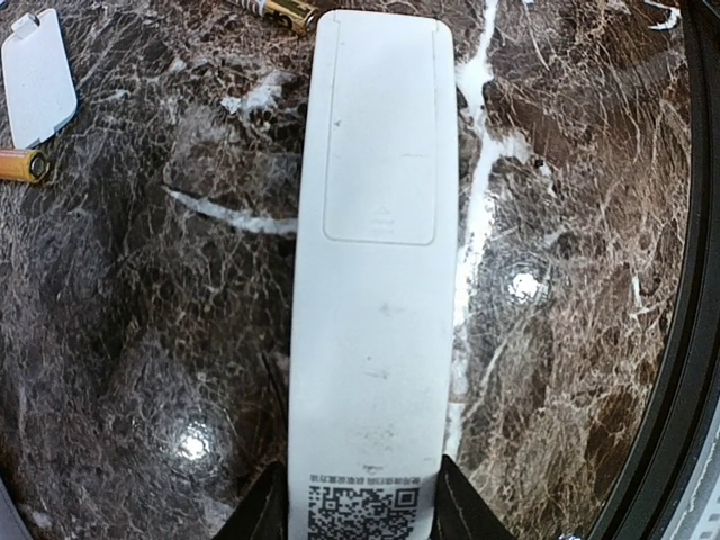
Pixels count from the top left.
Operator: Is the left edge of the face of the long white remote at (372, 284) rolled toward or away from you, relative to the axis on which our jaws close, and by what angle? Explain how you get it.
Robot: Normal (right, down, forward): x=0.06, y=-0.04, z=-1.00
Line between the fingertips: x=1.00, y=-0.02, z=0.01
Result: 3 degrees toward me
